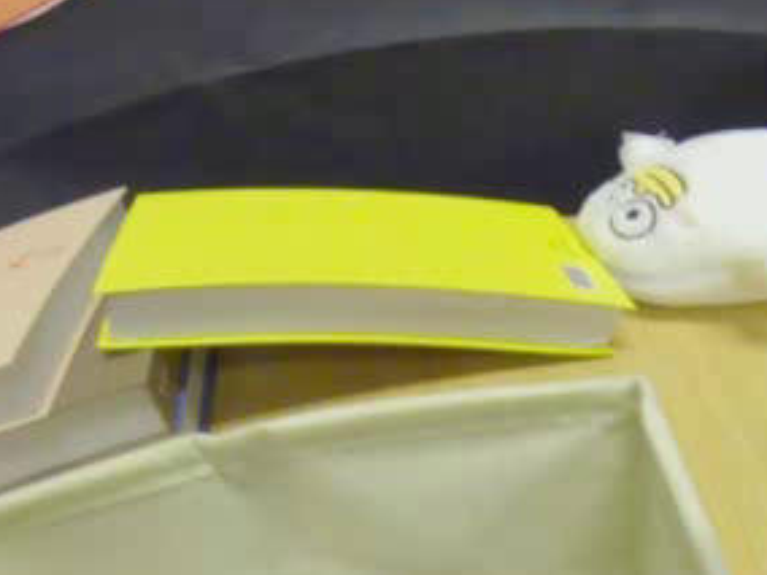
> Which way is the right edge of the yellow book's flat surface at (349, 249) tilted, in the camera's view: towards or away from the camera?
Away.
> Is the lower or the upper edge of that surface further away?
Upper.
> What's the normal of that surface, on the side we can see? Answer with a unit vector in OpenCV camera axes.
x=0.18, y=-0.87, z=-0.46
